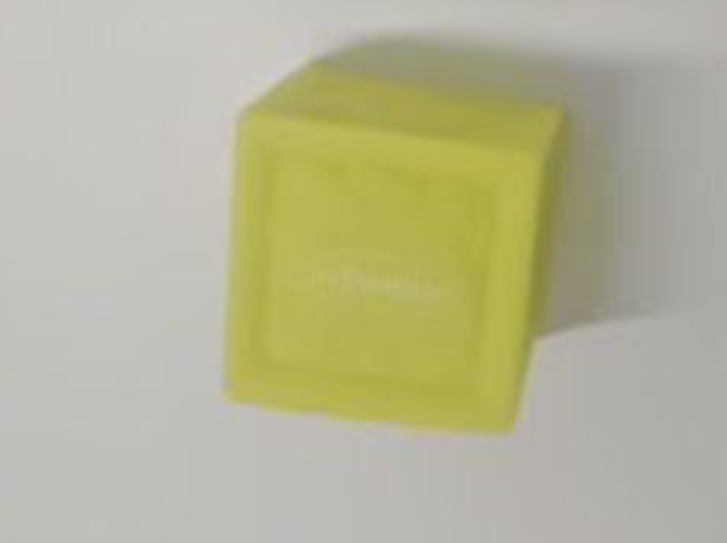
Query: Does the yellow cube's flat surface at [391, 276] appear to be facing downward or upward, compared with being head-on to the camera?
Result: downward
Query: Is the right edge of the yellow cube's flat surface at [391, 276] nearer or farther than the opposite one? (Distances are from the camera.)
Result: nearer
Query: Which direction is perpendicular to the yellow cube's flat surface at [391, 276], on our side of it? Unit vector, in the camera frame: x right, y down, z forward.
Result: (-0.16, 0.25, -0.95)
